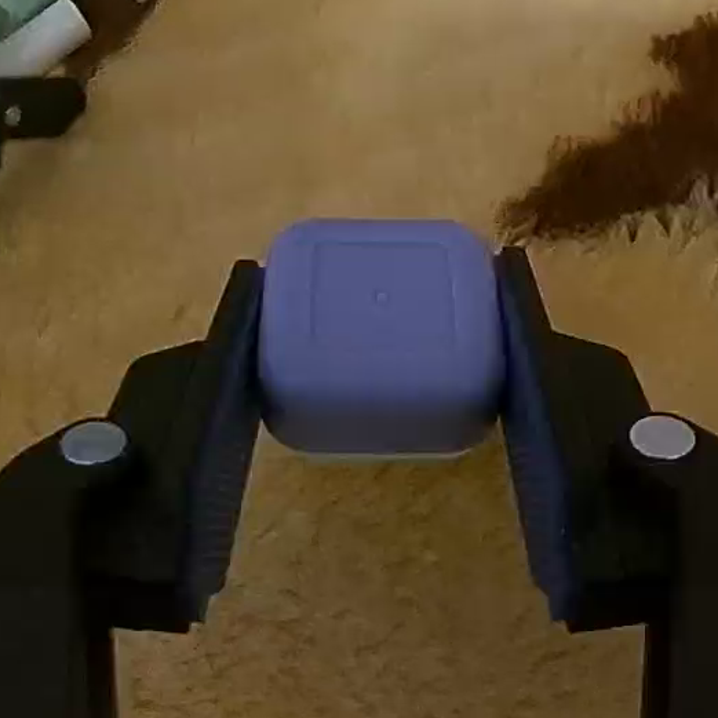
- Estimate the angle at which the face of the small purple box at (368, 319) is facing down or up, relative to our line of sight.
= up by 23 degrees
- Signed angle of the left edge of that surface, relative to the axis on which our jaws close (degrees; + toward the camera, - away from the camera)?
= -4
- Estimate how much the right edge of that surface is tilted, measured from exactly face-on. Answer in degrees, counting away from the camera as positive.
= -5
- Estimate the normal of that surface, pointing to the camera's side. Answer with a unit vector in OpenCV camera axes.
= (-0.09, -0.35, -0.93)
